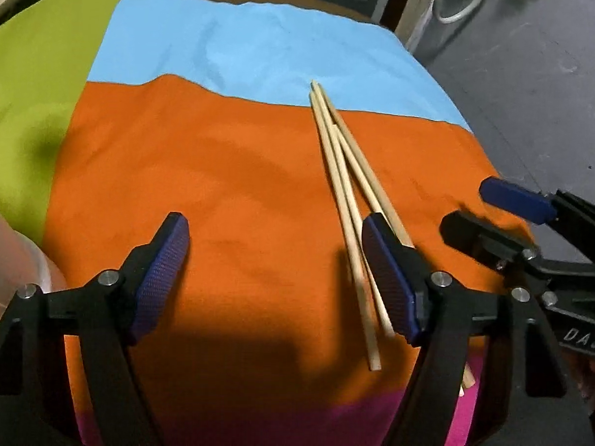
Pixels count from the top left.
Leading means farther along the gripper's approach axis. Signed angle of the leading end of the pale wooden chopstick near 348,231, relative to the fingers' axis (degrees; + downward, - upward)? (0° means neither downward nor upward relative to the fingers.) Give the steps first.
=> Ends: upper 312,92; lower 375,370
Axis, lower to upper (right, down, forward): [-0.13, -0.89, 0.43]
Fingers: [-0.09, -0.52, 0.85]
Result: -33
